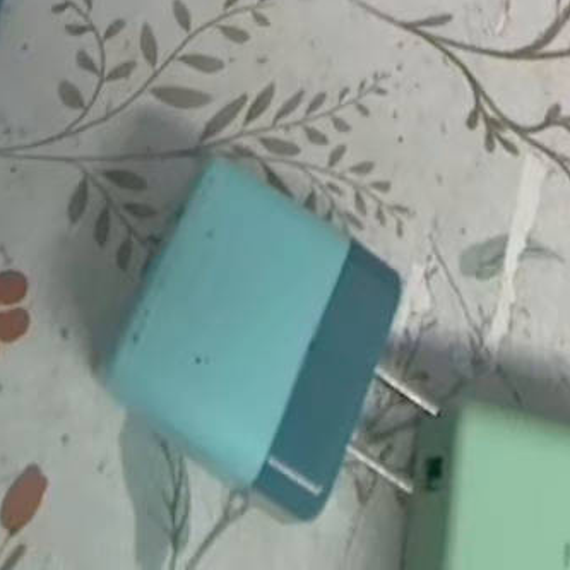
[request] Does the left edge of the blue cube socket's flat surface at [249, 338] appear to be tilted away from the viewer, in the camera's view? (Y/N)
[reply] N
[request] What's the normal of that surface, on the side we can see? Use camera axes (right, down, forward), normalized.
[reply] (0.19, -0.13, -0.97)
